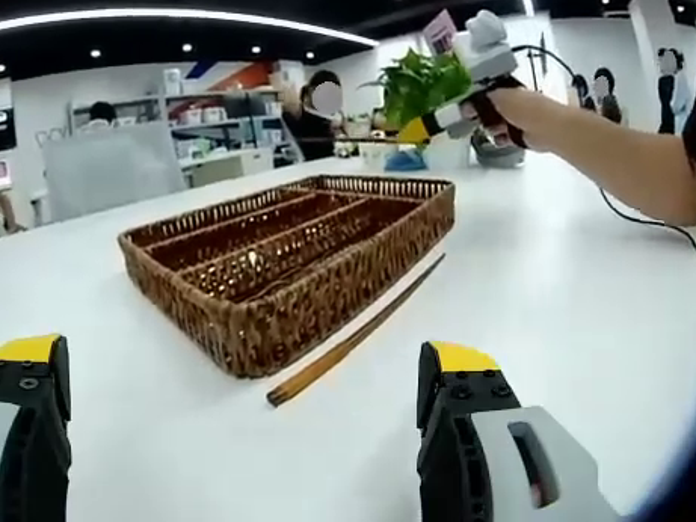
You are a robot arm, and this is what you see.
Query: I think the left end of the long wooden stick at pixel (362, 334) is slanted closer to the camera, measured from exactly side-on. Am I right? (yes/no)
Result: yes
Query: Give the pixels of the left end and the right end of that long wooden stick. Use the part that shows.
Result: (269, 402) and (444, 254)
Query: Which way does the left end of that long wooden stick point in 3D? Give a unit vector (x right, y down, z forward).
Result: [-0.59, 0.34, -0.73]
